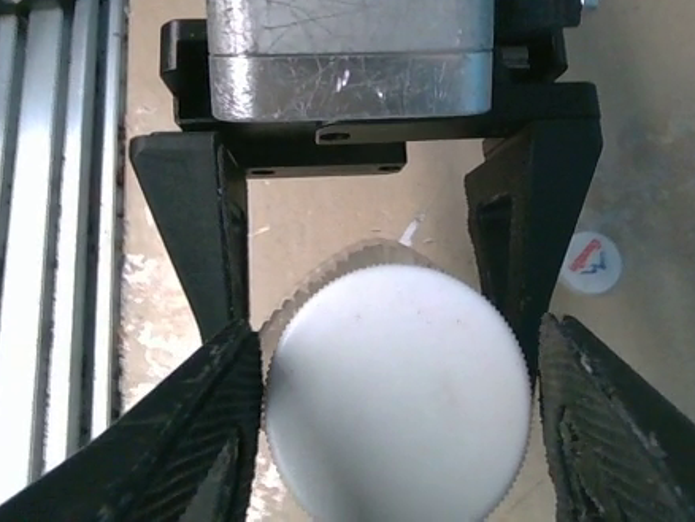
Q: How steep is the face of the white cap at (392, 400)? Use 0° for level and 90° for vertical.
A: 9 degrees
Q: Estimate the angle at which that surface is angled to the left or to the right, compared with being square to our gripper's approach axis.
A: right by 6 degrees
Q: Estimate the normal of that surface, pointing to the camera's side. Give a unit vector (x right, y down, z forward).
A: (-0.02, -0.05, -1.00)
